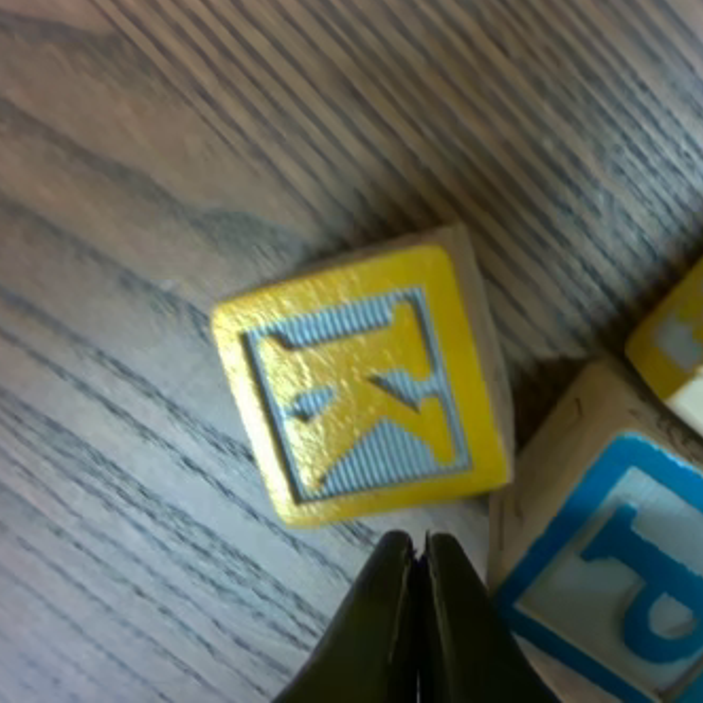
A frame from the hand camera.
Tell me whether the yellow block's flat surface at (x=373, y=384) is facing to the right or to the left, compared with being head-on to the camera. left
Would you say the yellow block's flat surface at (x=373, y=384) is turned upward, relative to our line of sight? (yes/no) no
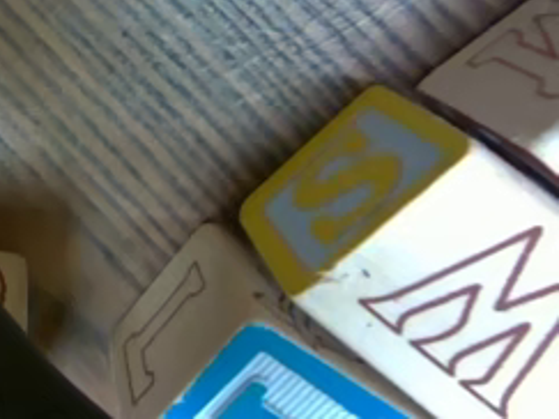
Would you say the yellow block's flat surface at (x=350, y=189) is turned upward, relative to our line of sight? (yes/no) yes
